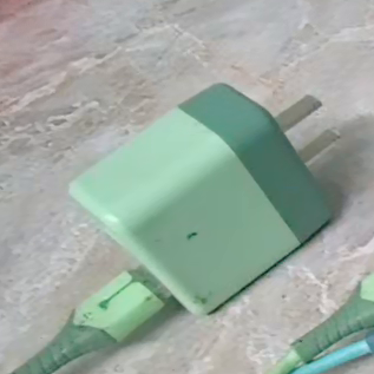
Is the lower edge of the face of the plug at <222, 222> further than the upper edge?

Yes.

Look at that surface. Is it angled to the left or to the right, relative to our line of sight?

Right.

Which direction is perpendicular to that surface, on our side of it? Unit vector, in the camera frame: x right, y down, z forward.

x=0.42, y=0.39, z=-0.82

